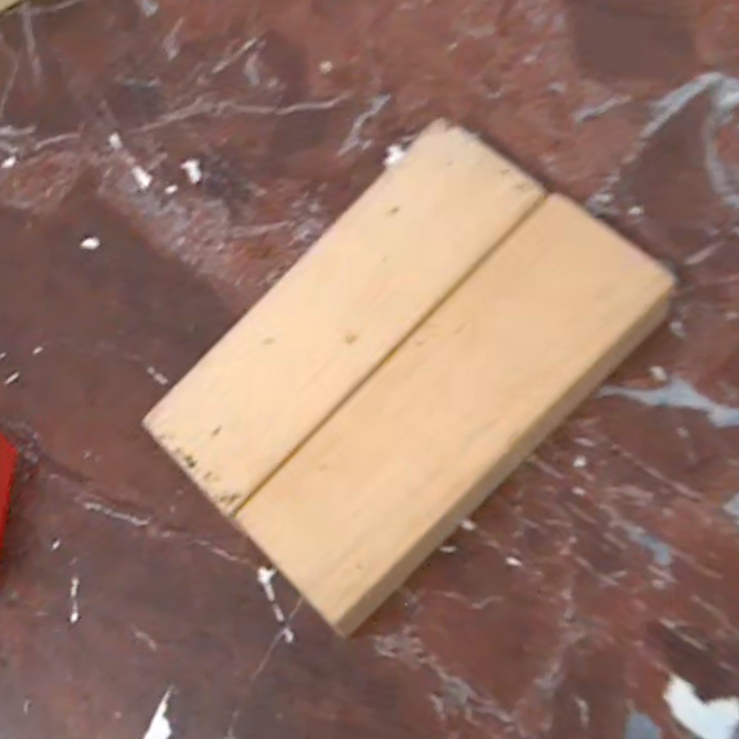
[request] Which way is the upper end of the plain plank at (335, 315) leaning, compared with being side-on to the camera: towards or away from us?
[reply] away
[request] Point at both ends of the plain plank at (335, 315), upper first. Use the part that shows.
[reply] (496, 139) and (188, 475)
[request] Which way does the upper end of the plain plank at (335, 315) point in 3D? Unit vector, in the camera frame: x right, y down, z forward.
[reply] [0.67, -0.71, 0.21]
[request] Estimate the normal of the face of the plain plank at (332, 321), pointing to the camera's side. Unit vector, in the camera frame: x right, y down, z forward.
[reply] [-0.12, -0.39, -0.91]
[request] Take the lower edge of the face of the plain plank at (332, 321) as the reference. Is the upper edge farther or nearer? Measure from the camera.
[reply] farther
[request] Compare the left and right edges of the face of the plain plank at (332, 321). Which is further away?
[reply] left
